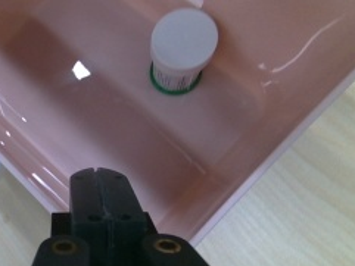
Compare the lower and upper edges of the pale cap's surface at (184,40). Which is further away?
The upper edge.
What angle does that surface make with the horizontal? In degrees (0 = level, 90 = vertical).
0°.
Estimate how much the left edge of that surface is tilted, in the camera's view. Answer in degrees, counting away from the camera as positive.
-6
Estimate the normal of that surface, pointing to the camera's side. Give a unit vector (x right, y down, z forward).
x=0.10, y=-0.23, z=-0.97
